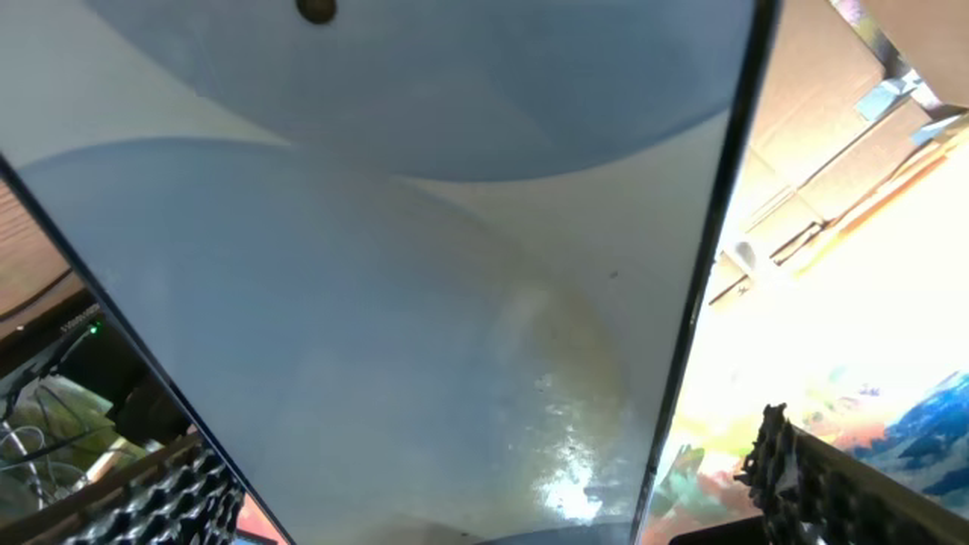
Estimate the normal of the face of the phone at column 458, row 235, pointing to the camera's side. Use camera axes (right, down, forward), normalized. (0.02, 0.59, -0.81)
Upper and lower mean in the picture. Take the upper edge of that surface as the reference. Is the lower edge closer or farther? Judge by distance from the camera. Farther.
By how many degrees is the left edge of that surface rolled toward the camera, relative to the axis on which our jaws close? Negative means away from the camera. 2
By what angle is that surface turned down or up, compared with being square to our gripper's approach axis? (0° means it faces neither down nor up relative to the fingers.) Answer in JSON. {"direction": "down", "degrees": 10}
